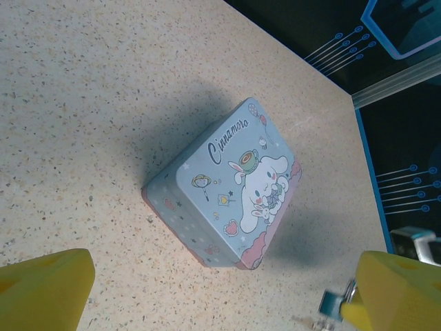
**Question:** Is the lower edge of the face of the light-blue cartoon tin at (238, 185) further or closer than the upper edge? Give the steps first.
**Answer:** Normal (right, down, forward): x=0.64, y=-0.26, z=-0.72
Result: Closer

